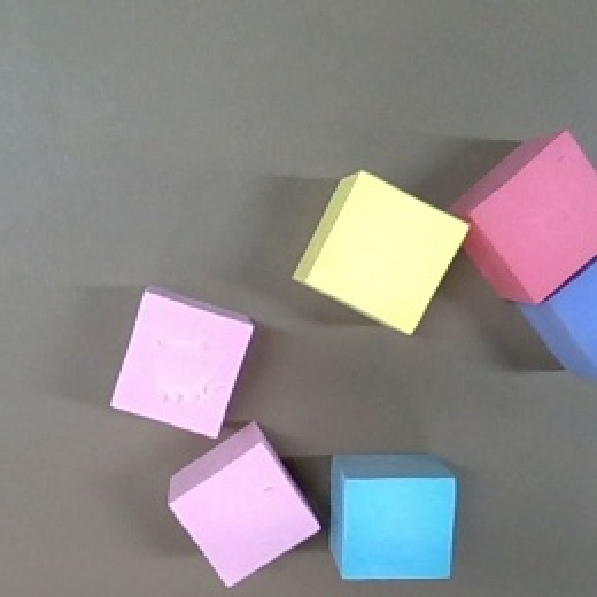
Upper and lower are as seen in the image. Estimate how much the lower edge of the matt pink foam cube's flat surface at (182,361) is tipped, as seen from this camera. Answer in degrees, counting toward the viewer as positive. -7
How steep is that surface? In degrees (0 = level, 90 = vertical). 0 degrees
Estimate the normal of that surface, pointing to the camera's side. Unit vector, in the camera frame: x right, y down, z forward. x=0.13, y=0.06, z=-0.99
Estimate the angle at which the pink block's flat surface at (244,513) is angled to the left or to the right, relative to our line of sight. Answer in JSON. {"direction": "right", "degrees": 4}
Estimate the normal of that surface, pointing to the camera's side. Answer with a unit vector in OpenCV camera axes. x=0.13, y=0.07, z=-0.99
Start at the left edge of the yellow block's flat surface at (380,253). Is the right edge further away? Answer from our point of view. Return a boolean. True
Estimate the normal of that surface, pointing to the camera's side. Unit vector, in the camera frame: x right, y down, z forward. x=0.14, y=0.05, z=-0.99
